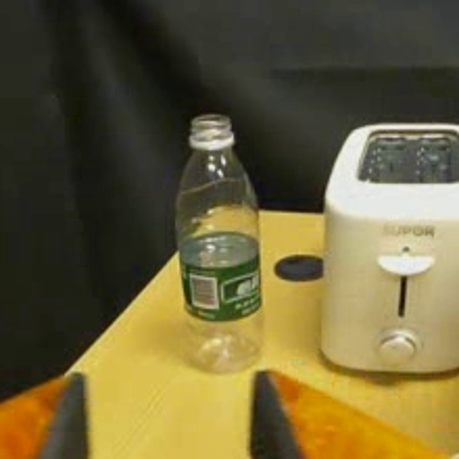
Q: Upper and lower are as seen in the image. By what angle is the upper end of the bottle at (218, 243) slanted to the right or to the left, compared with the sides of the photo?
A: 3 degrees left.
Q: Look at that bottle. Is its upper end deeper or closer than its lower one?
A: Closer.
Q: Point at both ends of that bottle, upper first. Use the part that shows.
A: (210, 115) and (225, 370)
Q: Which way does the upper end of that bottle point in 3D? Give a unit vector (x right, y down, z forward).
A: (-0.05, -0.94, -0.35)
